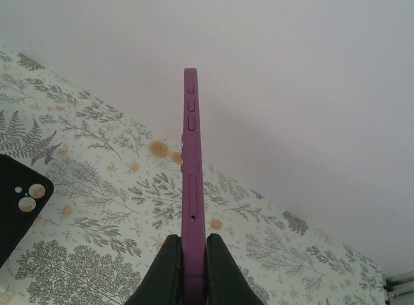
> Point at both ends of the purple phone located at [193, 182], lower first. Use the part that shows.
[195, 304] and [191, 68]
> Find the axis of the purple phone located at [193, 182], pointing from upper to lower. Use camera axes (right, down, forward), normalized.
x=0.05, y=0.69, z=-0.72
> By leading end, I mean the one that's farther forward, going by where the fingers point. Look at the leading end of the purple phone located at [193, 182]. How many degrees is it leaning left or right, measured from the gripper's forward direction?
2° left
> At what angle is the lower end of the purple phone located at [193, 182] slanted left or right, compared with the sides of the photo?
1° right
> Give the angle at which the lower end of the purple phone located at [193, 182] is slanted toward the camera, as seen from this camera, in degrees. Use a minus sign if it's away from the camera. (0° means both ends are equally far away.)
49
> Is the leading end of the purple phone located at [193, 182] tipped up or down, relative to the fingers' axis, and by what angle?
19° up
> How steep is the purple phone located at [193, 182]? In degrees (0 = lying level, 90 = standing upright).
6°
